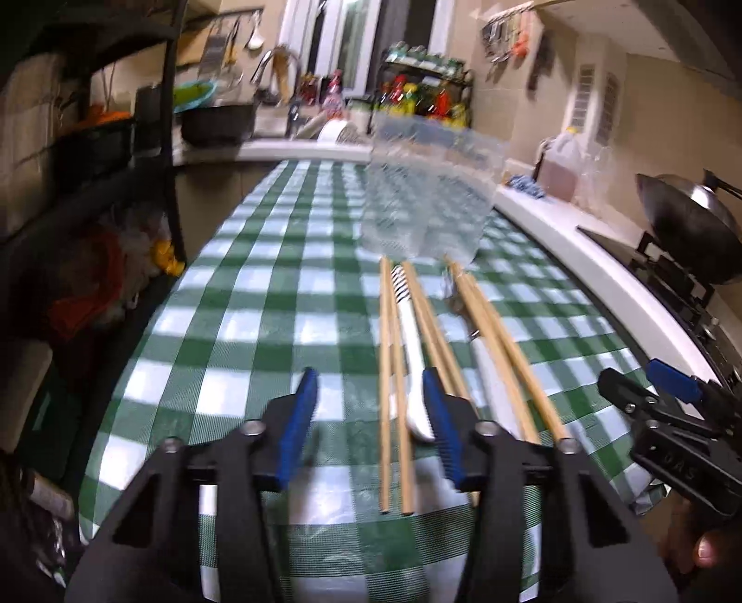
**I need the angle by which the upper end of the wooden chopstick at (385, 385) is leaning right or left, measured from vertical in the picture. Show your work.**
Ends: upper (383, 256); lower (384, 512)
Result: 0°

